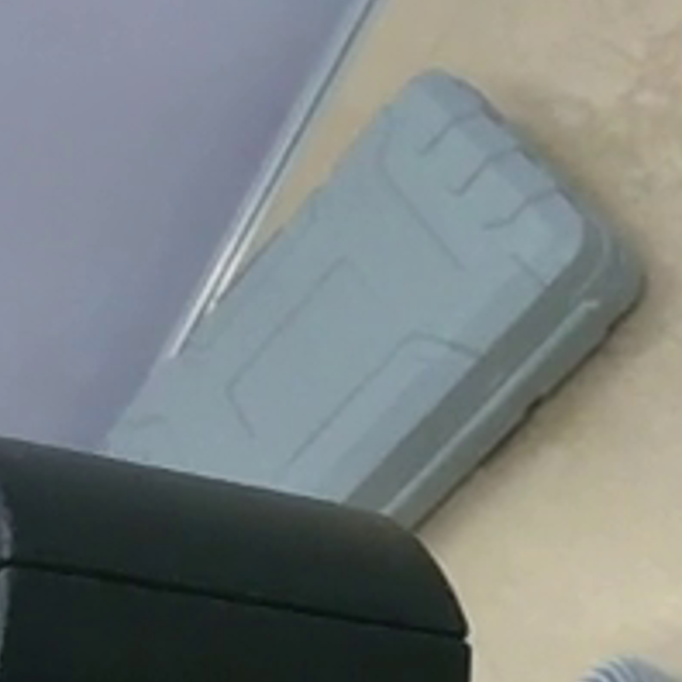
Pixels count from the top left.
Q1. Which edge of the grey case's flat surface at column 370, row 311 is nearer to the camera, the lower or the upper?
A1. lower

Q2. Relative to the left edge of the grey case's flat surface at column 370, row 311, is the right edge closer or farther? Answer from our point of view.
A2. closer

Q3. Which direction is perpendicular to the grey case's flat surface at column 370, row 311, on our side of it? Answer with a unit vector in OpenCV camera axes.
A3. x=-0.63, y=-0.36, z=-0.69

